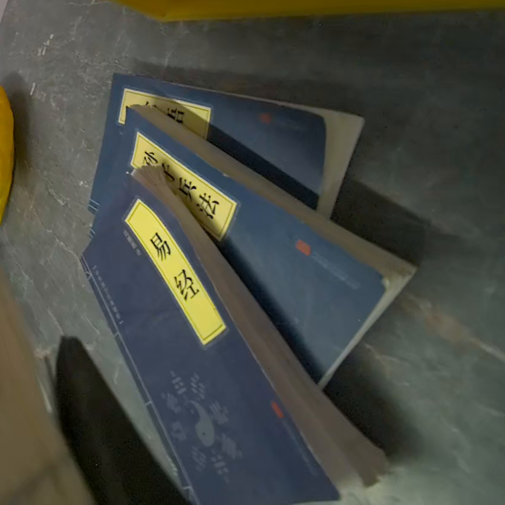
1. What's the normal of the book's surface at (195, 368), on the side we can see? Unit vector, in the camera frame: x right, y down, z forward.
[-0.61, 0.22, -0.76]
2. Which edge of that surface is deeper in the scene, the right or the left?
The left edge.
